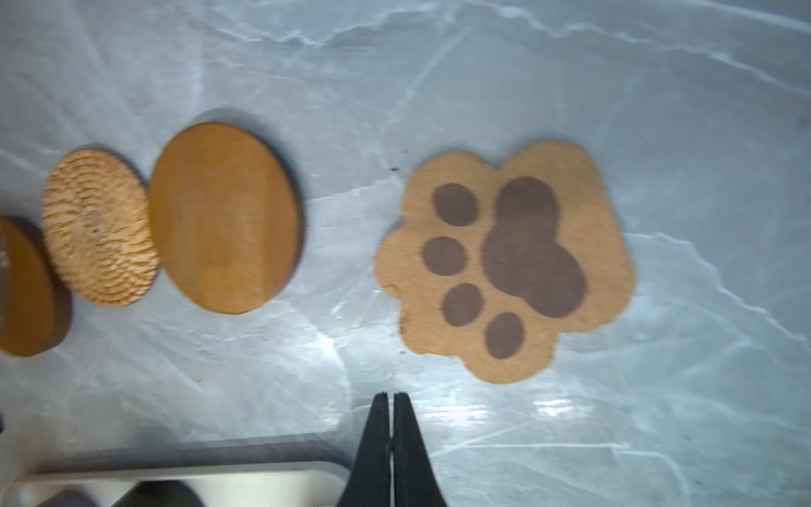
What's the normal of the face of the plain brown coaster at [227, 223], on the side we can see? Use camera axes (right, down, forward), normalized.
[-0.19, 0.17, -0.97]
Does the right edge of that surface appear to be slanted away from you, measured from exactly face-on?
no
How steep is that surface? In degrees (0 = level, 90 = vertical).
0 deg
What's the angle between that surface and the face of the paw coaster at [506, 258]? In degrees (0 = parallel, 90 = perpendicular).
2 deg
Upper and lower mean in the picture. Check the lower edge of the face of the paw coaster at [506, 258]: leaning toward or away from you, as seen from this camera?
away
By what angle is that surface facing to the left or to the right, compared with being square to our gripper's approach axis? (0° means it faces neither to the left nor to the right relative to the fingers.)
11 deg left
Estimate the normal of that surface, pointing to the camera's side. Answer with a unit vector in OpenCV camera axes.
[-0.16, 0.18, -0.97]
